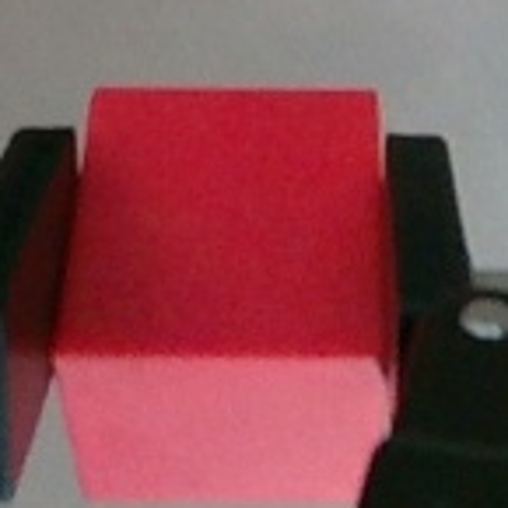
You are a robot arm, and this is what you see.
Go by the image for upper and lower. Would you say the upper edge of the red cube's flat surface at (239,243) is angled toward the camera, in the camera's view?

Nope.

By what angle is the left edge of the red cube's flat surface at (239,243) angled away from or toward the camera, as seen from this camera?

Away from the camera by 5 degrees.

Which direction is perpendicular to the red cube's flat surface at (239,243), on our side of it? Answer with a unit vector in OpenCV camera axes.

(-0.06, -0.54, -0.84)

